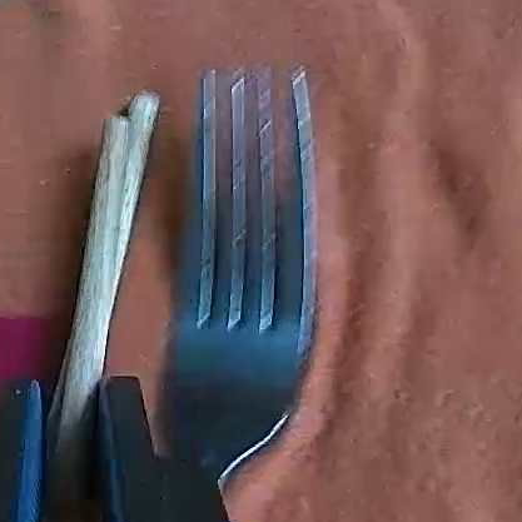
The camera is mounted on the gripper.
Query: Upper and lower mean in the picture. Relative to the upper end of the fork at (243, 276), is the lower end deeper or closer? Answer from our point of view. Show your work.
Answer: Ends: lower (216, 484); upper (260, 67)
Axis, upper to lower (right, down, forward): x=-0.09, y=0.95, z=-0.30
Result: closer
